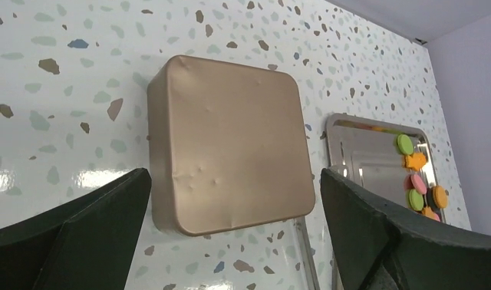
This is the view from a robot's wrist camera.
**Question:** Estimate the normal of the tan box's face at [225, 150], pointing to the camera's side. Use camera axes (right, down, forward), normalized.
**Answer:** x=0.54, y=-0.20, z=-0.82

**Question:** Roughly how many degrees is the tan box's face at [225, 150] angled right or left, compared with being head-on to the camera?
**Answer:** right by 29 degrees

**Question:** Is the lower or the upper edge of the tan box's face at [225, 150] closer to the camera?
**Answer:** lower

